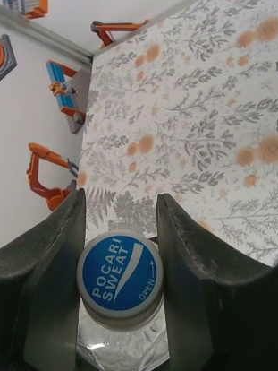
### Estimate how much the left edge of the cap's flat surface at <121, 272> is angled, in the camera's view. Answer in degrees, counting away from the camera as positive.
2

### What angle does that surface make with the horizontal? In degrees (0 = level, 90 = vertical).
48°.

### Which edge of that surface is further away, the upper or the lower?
Upper.

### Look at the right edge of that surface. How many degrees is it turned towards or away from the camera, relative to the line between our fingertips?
Towards by 2°.

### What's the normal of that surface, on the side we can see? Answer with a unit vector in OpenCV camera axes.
(0.00, -0.49, -0.87)

